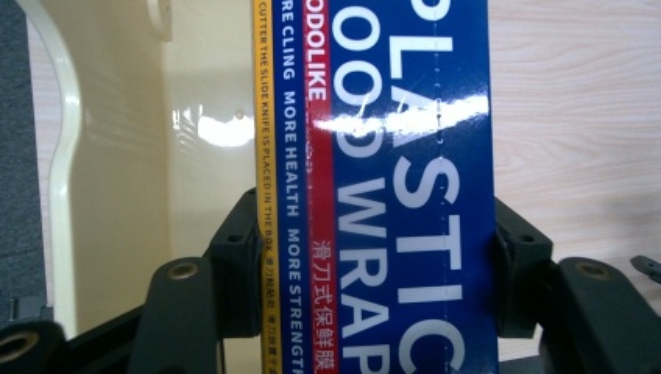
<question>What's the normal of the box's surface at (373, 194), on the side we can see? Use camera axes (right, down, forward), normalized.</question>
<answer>(0.06, -0.01, -1.00)</answer>
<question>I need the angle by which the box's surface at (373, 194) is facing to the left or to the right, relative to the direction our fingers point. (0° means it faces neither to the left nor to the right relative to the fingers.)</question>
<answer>4 deg right.</answer>
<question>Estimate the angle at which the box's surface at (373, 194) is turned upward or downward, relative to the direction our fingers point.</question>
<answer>18 deg up.</answer>
